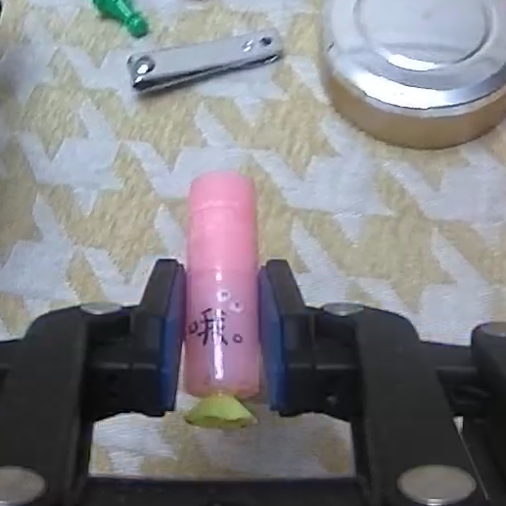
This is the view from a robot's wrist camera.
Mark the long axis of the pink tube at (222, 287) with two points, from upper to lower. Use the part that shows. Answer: (221, 172) and (222, 401)
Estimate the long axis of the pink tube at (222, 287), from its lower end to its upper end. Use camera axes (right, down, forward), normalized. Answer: (-0.03, -0.85, 0.53)
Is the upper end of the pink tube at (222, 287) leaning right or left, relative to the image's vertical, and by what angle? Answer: 0 degrees.
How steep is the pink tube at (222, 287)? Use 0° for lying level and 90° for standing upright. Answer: 6 degrees.
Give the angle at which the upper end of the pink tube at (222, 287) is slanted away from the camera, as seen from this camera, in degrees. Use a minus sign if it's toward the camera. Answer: 30
